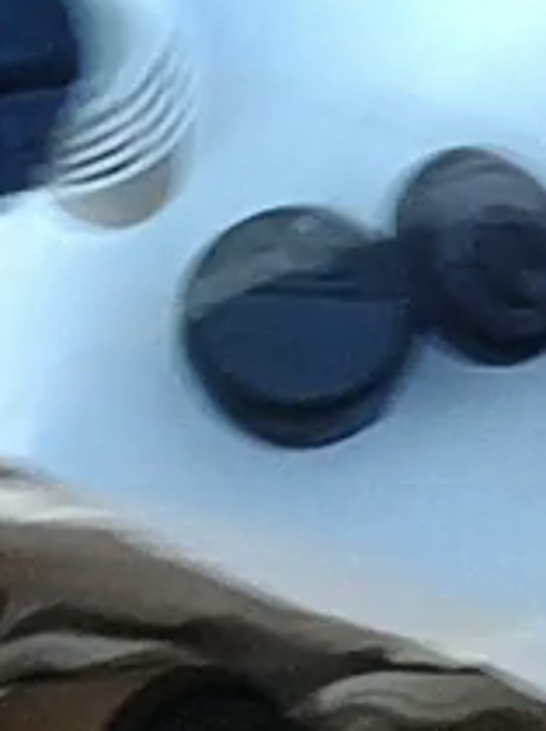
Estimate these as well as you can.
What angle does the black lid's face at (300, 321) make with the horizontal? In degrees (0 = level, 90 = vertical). 1°.
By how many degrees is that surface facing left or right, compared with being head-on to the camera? 3° left.
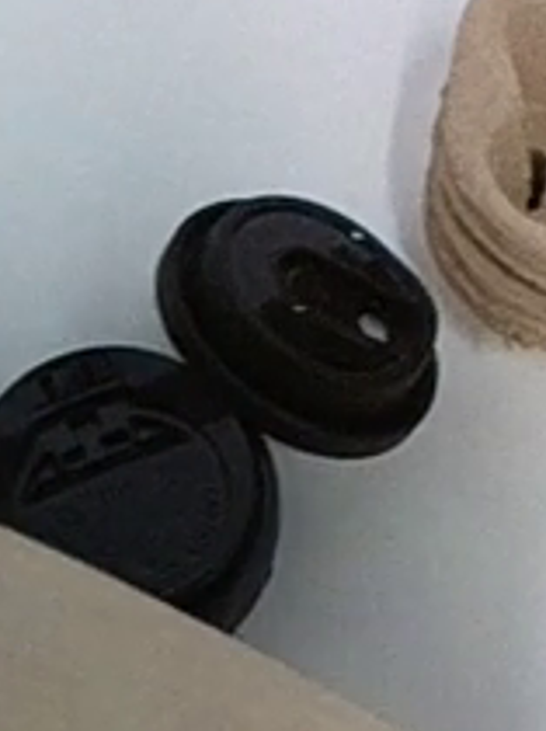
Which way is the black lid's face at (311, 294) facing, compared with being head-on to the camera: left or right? Right.
